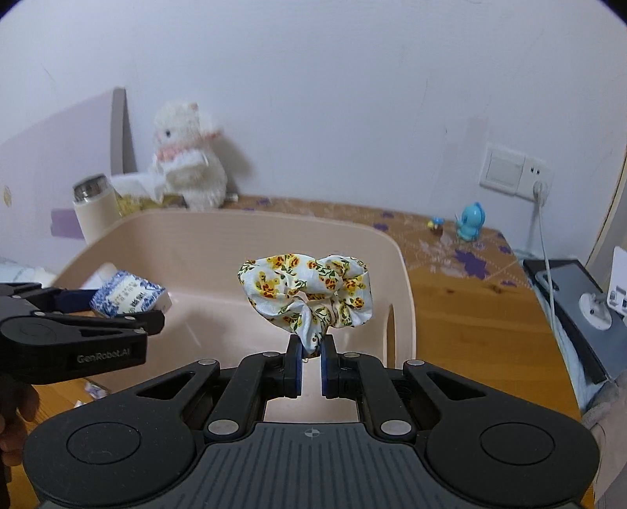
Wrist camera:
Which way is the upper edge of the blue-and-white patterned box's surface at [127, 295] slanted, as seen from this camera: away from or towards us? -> Away
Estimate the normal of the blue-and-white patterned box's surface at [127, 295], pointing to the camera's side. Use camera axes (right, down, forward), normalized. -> (0.11, -0.80, -0.59)
